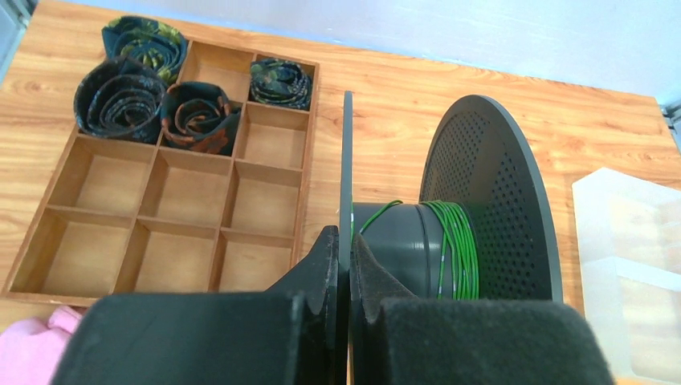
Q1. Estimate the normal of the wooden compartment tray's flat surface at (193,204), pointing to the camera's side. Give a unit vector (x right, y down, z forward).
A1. [0.21, -0.39, -0.90]

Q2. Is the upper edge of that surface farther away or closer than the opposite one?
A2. farther away

